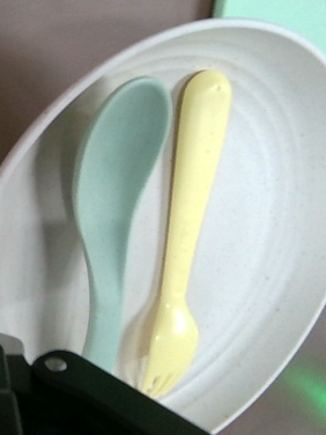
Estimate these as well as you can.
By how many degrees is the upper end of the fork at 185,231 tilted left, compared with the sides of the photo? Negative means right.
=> -8
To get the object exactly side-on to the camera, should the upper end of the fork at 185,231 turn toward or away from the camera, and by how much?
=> turn it 26° away from the camera
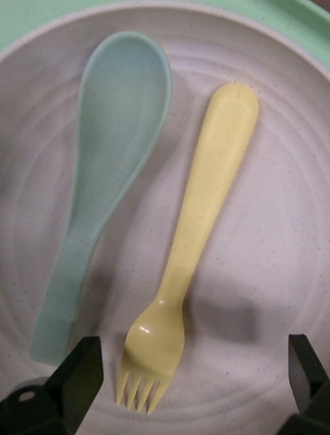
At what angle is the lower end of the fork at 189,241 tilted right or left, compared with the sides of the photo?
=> 19° left
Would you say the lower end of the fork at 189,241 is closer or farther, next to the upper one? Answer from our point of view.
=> farther
